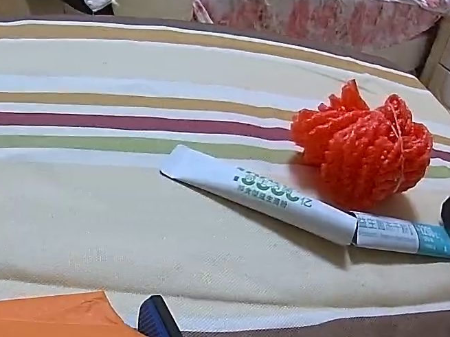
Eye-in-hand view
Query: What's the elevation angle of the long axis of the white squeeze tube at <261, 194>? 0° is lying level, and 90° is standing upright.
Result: 9 deg.
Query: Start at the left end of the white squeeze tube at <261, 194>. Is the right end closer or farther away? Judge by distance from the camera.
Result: Closer.
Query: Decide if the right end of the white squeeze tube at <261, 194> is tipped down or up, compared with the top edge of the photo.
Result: Down.
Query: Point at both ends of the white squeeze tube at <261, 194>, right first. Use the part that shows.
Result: <355, 234> and <164, 157>
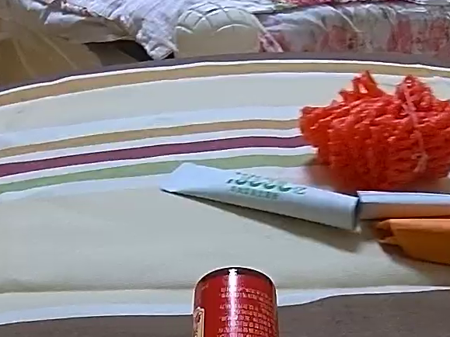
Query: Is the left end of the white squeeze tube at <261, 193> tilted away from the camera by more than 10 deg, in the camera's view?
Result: Yes.
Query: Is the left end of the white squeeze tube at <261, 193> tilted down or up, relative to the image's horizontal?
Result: Up.
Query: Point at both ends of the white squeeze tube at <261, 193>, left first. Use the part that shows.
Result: <162, 173> and <358, 215>
